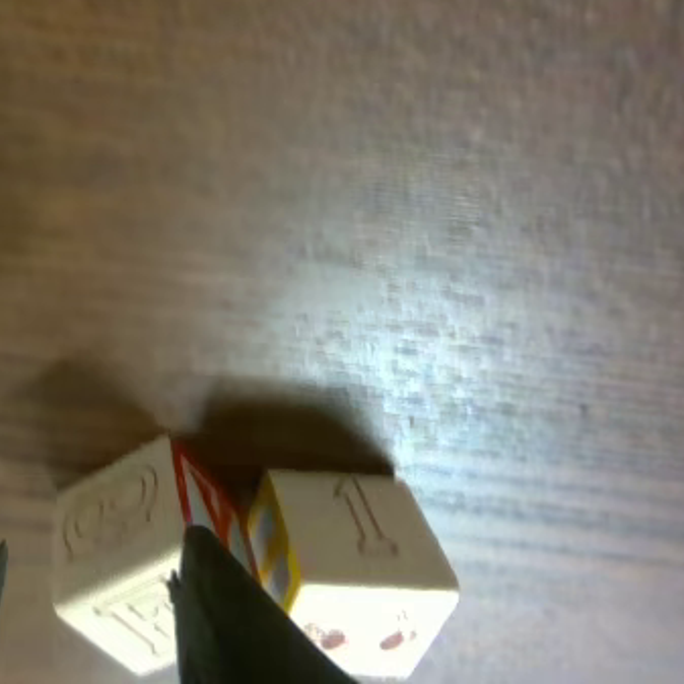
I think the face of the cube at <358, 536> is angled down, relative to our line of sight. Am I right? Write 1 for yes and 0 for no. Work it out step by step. Normal (right, down, forward): (0.27, -0.81, -0.52)
Result: 0
